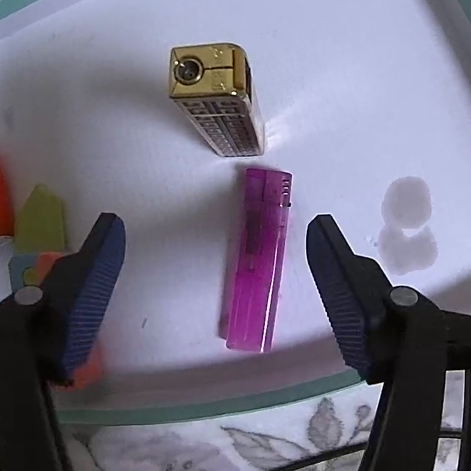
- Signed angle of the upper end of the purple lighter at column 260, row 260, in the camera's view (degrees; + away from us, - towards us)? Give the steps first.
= Ends: upper column 271, row 169; lower column 247, row 351
Axis, lower to upper (right, down, forward): x=0.12, y=-0.99, z=-0.05
Result: -7
